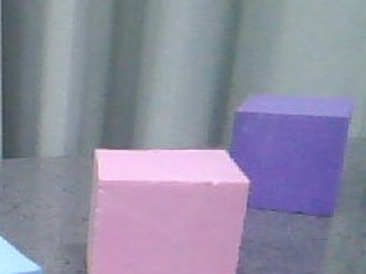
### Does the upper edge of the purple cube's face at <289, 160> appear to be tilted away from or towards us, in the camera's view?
Towards

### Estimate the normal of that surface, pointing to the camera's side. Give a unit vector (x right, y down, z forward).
x=-0.20, y=0.21, z=-0.96

